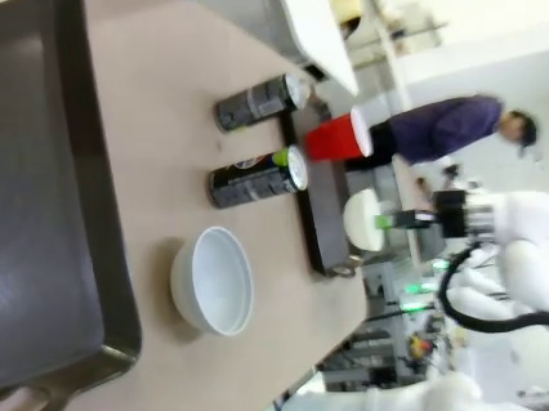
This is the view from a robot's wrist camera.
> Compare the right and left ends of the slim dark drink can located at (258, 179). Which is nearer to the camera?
The right end
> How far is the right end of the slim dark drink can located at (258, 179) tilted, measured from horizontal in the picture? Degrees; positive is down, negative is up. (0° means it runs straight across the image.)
-12
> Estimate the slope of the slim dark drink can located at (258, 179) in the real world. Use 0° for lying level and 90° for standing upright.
87 deg
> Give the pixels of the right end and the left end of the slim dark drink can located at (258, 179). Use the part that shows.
(307, 168) and (209, 189)
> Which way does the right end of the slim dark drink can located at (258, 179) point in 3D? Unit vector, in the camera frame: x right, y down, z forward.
[0.90, -0.17, -0.39]
